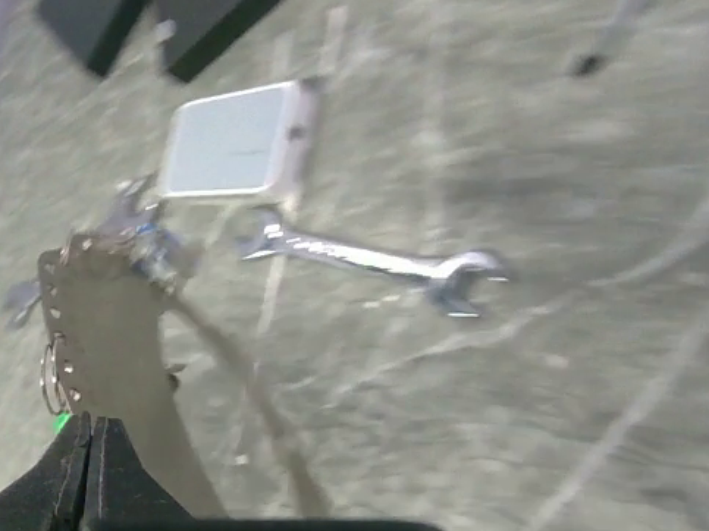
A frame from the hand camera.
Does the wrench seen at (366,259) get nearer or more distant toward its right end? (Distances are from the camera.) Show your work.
Ends: right (507,293); left (241,228)
Axis, left to right (right, down, forward): [0.80, 0.23, -0.56]
Result: nearer
